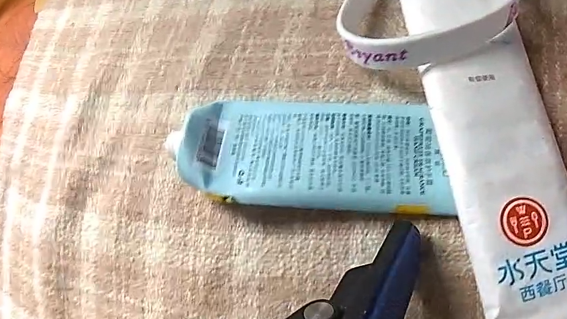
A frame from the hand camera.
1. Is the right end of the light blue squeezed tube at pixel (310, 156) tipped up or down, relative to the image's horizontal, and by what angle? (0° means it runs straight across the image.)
Down by 3 degrees.
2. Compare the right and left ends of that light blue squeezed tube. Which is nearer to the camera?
Right.
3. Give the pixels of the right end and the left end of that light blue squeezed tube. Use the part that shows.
(457, 162) and (165, 148)
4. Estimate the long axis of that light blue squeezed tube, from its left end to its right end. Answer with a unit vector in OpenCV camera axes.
(0.98, 0.04, -0.21)
